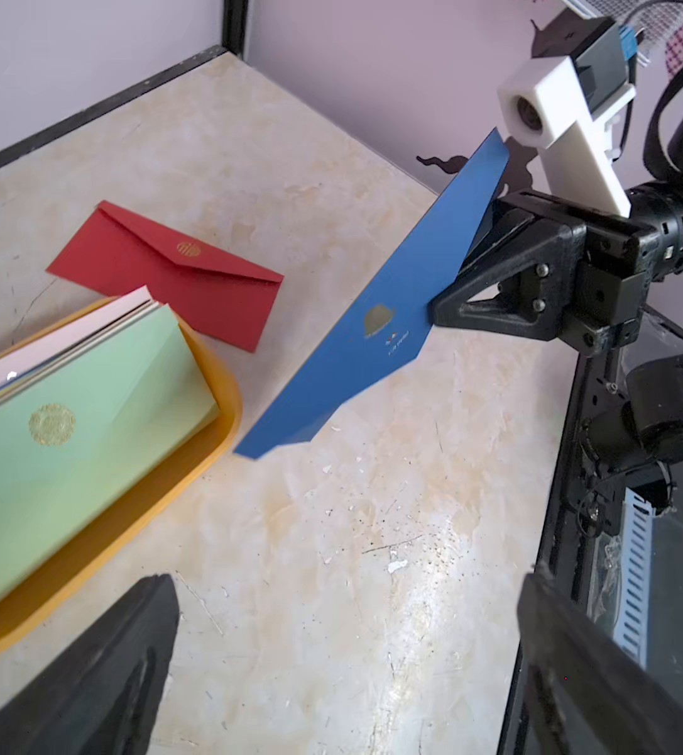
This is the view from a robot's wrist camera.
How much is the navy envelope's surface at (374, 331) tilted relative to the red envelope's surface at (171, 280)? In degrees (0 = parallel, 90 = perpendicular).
55 degrees.

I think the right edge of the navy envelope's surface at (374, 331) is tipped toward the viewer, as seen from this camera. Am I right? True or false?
False.

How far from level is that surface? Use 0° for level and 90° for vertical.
55 degrees.

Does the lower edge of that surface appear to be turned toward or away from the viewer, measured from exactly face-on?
Away.

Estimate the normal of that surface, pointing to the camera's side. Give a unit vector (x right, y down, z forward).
[0.28, 0.47, -0.84]

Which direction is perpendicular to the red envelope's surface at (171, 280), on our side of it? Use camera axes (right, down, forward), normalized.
[0.31, -0.45, -0.84]

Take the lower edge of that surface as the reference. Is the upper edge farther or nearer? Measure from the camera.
Farther.

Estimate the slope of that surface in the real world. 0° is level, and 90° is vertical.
1 degree.

